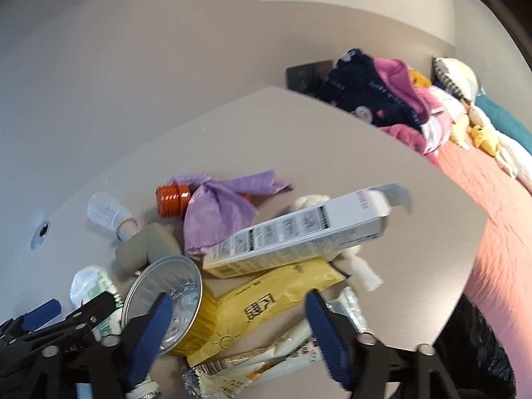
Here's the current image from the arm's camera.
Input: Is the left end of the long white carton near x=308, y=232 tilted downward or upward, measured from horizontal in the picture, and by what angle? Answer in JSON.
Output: {"direction": "down", "degrees": 19}
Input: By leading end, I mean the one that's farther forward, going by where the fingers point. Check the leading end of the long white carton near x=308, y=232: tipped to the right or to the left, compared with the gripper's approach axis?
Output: Left
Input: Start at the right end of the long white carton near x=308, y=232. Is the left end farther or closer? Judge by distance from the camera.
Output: Farther
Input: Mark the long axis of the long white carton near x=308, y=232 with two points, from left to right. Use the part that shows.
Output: x=202, y=267 and x=410, y=196
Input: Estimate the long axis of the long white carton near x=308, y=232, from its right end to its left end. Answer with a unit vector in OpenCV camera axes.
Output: [-0.90, 0.37, 0.25]
